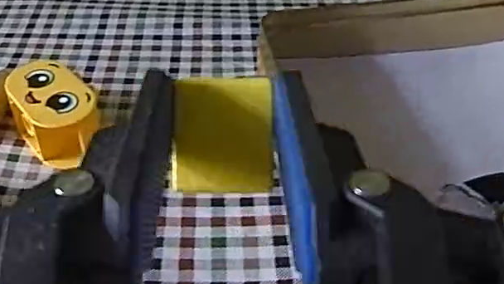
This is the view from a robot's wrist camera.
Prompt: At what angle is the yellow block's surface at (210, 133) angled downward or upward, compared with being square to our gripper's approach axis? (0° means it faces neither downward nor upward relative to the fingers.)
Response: Up by 11°.

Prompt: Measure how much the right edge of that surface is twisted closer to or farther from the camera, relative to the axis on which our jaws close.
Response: Farther by 1°.

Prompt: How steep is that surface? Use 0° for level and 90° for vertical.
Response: 69°.

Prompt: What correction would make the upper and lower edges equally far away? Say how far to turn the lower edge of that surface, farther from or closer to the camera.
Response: Turn it closer to the camera by 24°.

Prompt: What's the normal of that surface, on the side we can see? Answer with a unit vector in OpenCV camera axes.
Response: [0.08, 0.42, -0.90]

